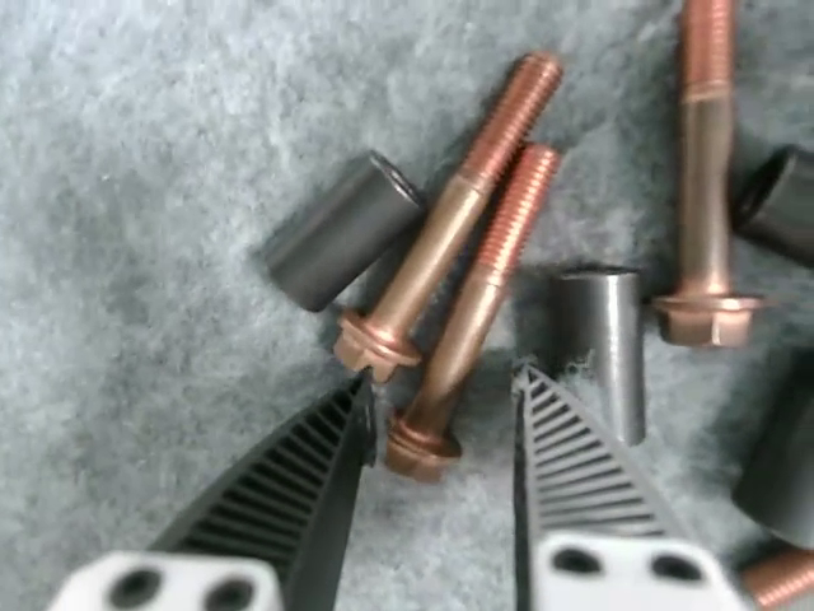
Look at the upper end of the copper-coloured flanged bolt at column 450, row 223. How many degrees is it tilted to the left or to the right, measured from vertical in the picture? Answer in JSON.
{"direction": "right", "degrees": 31}
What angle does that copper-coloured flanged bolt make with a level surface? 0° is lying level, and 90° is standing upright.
5 degrees
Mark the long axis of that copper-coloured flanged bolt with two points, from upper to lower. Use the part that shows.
column 550, row 56 and column 360, row 374
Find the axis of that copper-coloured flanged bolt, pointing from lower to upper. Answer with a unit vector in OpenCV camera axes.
x=0.51, y=-0.85, z=-0.12
